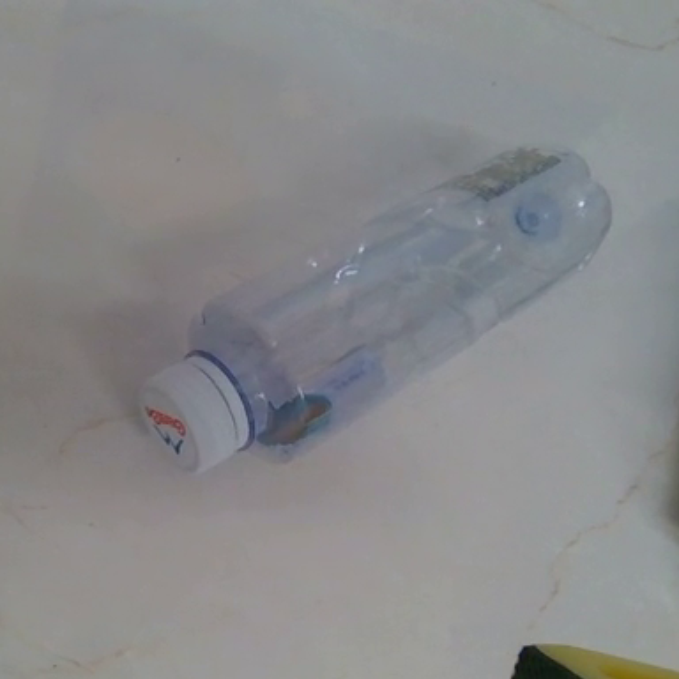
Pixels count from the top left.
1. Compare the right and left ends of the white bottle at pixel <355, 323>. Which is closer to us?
Left
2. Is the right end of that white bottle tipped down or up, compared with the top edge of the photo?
Up
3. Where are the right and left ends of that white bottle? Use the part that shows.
<599, 181> and <156, 440>
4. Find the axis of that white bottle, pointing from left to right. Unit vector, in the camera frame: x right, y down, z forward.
[0.71, -0.42, 0.57]
